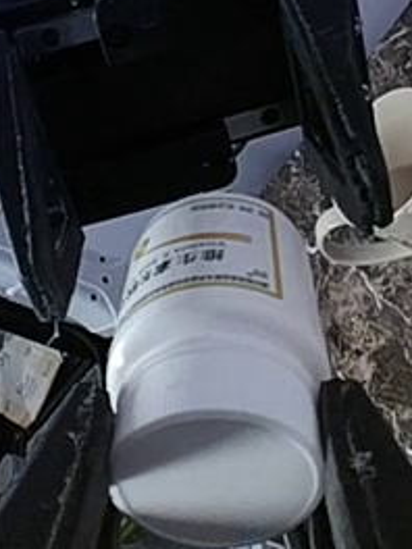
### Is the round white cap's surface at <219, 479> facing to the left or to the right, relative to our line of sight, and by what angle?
to the left by 2°

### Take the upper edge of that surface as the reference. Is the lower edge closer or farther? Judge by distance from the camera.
farther

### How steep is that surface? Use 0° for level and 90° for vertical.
73°

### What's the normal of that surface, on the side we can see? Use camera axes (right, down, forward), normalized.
x=-0.04, y=0.52, z=-0.85

